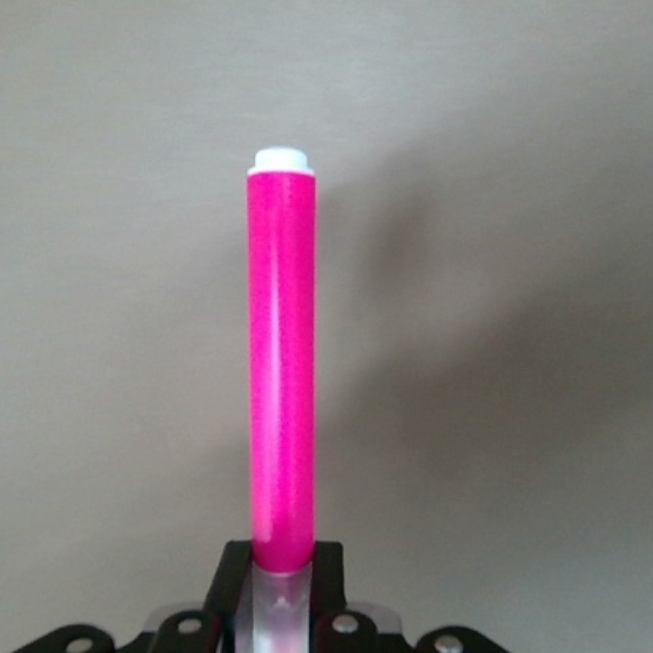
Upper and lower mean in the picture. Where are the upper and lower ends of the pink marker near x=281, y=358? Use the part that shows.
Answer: x=280, y=148 and x=283, y=571
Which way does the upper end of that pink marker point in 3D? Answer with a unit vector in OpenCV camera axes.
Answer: [0.01, -0.99, -0.16]
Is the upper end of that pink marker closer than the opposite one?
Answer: yes
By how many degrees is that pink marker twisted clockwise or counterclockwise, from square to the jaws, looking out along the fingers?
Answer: 1 degree clockwise
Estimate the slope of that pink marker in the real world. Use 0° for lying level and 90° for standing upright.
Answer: 9 degrees
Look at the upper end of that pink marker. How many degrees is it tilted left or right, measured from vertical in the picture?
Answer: 0 degrees
